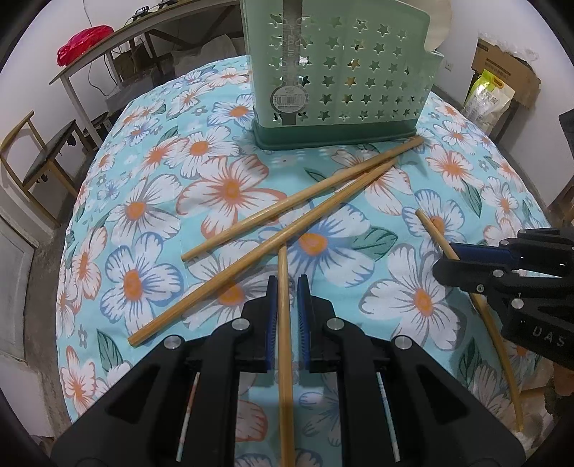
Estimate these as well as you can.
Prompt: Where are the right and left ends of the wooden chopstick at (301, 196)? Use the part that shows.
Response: (423, 139) and (181, 260)

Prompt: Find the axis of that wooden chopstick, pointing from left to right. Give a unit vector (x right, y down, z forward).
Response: [0.85, -0.47, 0.24]

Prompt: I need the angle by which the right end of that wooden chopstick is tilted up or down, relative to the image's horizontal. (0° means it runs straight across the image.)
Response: 27° up

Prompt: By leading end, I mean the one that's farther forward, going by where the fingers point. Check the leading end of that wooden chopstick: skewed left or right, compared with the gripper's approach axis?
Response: right

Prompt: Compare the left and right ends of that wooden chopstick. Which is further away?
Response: the right end

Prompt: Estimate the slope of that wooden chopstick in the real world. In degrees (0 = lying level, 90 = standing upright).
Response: 0°

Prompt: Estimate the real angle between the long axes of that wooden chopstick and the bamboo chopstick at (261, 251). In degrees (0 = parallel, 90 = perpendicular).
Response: 6°

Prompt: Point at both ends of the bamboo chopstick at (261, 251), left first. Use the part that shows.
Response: (128, 342) and (394, 158)

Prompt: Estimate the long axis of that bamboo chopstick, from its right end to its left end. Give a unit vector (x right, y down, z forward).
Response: [-0.79, 0.54, -0.29]

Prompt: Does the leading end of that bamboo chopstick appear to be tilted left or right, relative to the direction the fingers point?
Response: right

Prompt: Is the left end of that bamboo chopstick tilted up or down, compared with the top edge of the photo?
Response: down

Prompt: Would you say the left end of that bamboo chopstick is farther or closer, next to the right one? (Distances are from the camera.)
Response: closer

